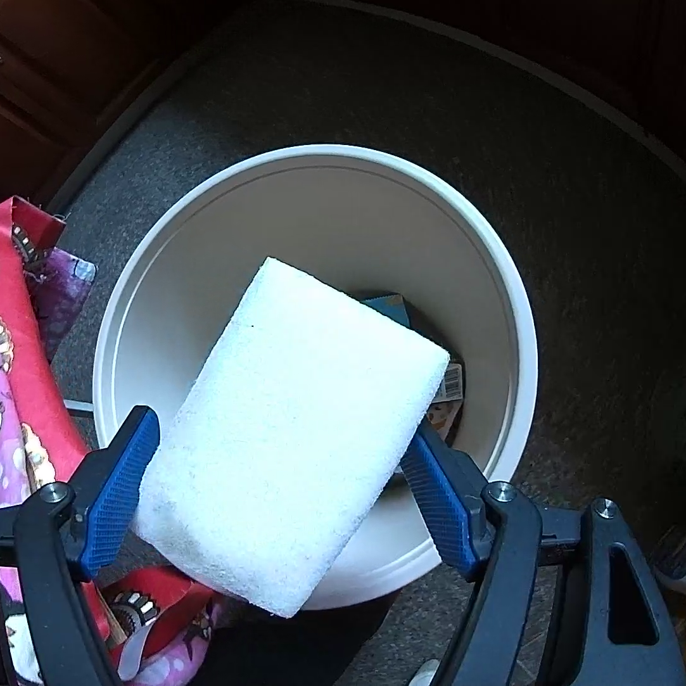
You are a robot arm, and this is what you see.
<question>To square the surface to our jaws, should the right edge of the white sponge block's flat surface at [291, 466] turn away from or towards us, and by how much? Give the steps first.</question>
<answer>Normal (right, down, forward): (0.13, -0.14, -0.98)
Line between the fingertips: (0.98, 0.00, 0.18)
Result: turn it away from us by 3 degrees</answer>
